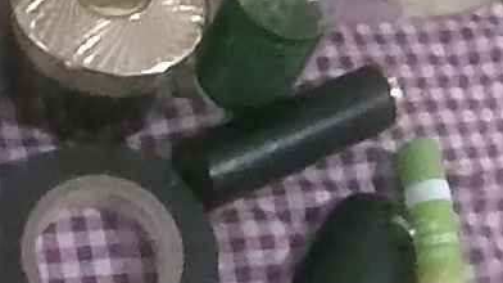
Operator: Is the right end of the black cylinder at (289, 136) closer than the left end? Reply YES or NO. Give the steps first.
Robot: Ends: right (398, 87); left (179, 184)
Axis, left to right (right, down, forward): (0.81, -0.34, 0.49)
Result: NO
